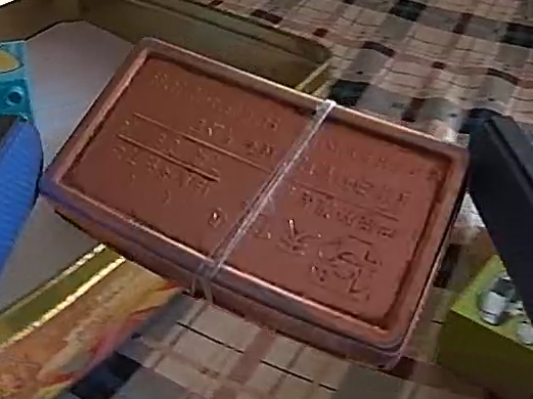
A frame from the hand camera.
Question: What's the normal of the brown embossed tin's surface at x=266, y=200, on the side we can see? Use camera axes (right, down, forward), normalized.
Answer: x=-0.05, y=-0.42, z=-0.91

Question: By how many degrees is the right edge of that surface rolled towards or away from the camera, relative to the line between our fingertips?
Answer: 4° towards

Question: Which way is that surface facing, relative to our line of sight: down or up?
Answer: up

